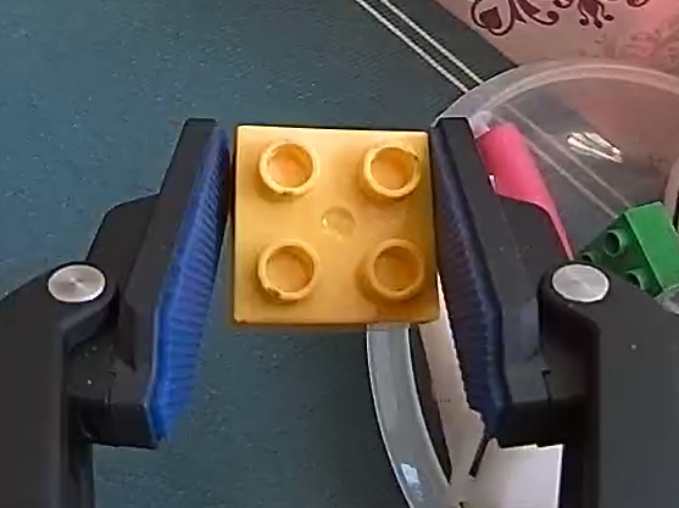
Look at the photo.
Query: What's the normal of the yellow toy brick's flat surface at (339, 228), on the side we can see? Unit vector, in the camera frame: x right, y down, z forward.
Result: x=0.13, y=-0.08, z=-0.99
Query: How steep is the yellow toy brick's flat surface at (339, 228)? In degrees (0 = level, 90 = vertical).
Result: 26°.
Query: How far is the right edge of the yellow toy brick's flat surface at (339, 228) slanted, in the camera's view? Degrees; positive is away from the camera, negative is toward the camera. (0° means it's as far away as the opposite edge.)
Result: 7
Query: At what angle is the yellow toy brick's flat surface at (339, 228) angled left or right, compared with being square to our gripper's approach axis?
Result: 7° right.
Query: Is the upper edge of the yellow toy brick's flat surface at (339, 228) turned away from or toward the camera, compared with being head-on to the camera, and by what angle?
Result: 6° away.
